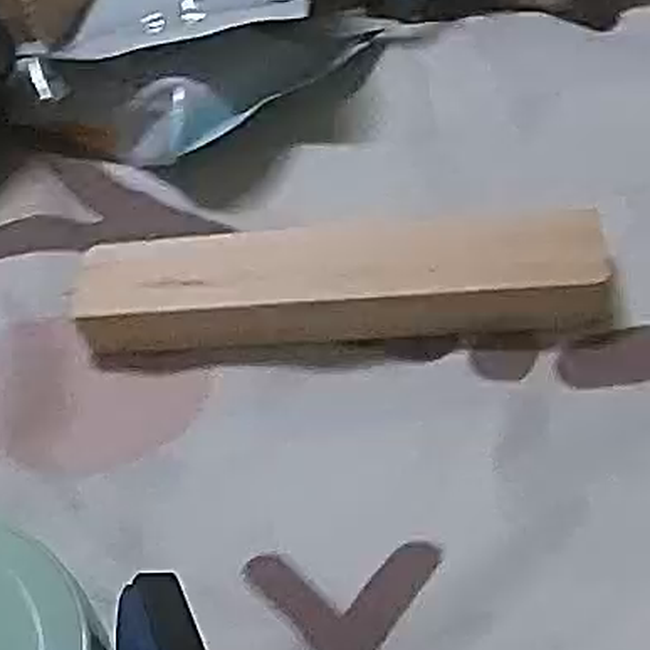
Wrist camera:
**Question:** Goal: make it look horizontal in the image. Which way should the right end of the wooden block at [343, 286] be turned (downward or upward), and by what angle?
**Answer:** Turn it 4 deg down

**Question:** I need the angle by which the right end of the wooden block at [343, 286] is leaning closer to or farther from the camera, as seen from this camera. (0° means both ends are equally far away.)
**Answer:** 5 deg closer

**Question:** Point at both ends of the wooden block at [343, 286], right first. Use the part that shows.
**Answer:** [611, 269] and [72, 305]

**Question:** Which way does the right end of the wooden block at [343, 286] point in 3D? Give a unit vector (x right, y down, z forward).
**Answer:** x=0.99, y=-0.06, z=-0.11

